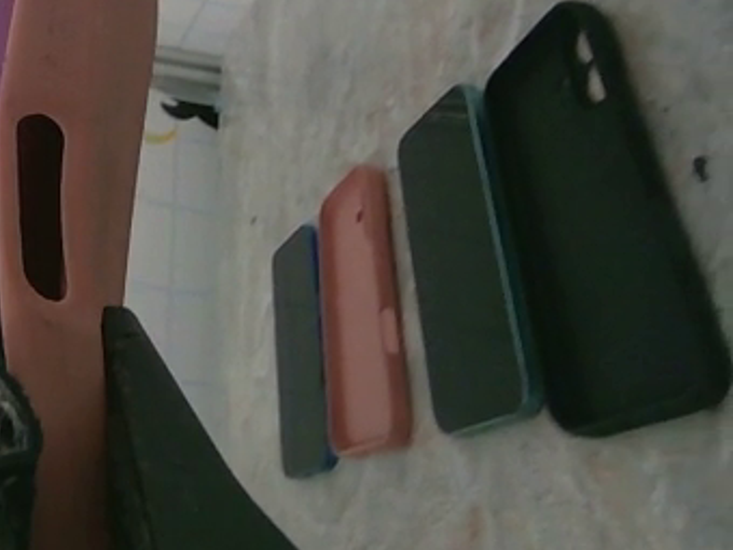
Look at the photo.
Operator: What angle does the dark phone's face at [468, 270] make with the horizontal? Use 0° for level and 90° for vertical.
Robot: 2 deg
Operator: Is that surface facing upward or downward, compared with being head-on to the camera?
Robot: Up
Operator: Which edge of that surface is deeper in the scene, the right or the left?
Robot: Left
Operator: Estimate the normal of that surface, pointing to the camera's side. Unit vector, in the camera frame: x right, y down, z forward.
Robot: (-0.91, -0.09, -0.42)
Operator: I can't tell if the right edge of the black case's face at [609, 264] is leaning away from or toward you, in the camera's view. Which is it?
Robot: Toward
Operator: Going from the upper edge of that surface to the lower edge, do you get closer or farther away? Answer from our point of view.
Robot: Closer
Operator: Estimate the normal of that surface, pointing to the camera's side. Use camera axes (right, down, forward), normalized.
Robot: (-0.90, -0.12, -0.41)
